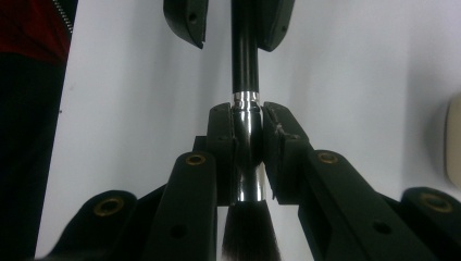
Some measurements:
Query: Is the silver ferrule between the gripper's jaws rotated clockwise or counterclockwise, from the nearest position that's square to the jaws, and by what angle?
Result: CCW by 3 degrees
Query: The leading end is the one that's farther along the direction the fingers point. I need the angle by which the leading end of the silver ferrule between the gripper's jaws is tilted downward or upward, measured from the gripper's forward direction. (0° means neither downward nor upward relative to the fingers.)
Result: up by 73 degrees
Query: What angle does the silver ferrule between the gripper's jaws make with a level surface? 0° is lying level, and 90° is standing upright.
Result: 7 degrees
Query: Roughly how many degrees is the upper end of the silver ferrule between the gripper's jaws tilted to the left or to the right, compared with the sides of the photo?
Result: left by 3 degrees
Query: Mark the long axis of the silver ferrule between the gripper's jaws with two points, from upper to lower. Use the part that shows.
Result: (245, 91) and (250, 200)
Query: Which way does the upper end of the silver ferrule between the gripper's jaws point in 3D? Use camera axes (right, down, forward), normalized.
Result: (-0.05, -1.00, -0.02)
